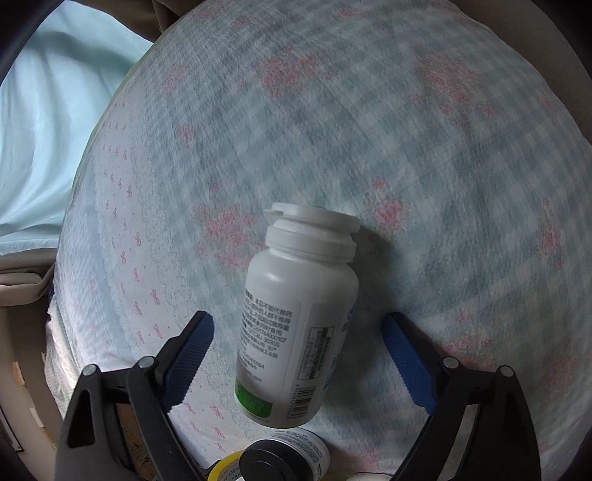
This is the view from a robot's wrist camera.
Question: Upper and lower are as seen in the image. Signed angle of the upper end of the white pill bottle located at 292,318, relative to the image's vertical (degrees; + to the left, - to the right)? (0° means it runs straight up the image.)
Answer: -11

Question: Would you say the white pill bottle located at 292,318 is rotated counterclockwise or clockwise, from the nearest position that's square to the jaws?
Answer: CW.

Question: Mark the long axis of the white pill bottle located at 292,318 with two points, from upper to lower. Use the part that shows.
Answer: 313,206 and 270,426

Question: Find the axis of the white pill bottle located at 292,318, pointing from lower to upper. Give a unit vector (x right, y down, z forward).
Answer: (0.18, -0.98, -0.02)

